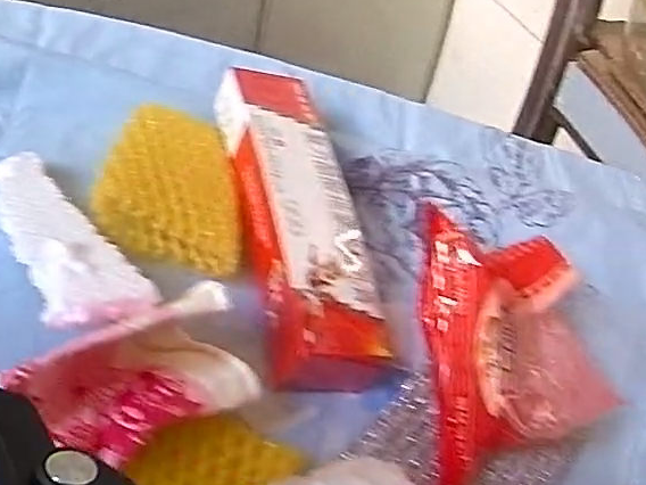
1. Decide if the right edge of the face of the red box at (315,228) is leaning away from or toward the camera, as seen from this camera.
Away
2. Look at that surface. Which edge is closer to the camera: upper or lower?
Lower
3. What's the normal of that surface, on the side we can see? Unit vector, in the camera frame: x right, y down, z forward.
[0.46, -0.61, -0.65]
